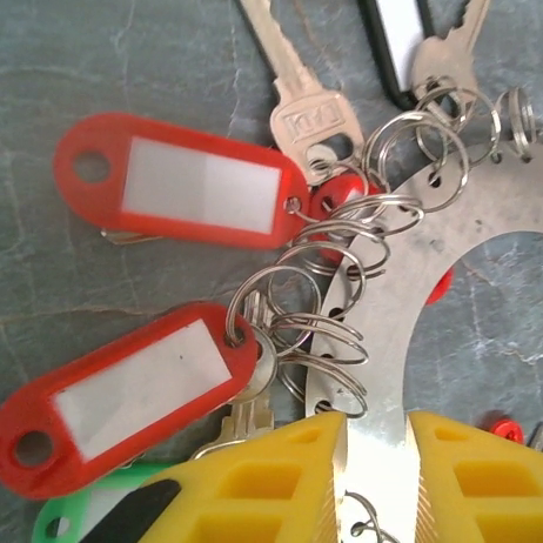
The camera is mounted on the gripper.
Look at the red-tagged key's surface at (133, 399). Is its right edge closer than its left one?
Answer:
no
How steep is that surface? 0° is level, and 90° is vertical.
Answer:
12 degrees
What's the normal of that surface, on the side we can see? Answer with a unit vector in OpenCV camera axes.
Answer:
(0.47, -0.08, -0.88)
